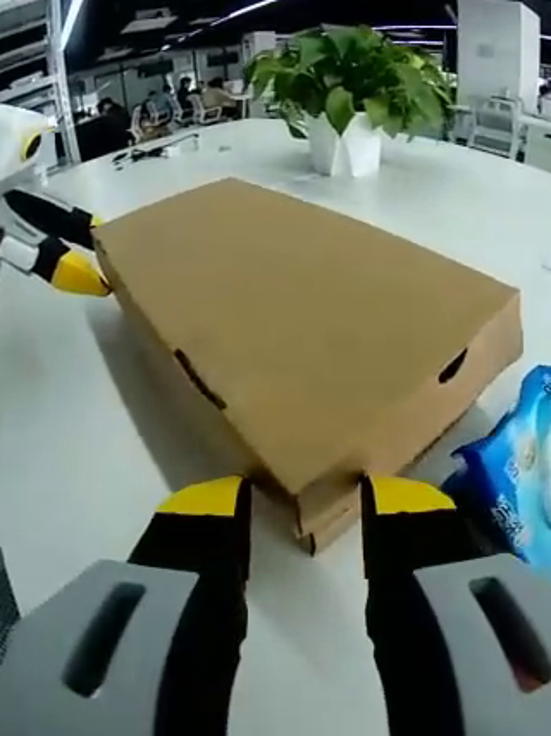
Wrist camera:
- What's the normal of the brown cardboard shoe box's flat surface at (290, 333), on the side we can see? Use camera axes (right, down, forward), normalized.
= (-0.12, -0.68, -0.72)
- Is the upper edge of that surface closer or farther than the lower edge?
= Farther
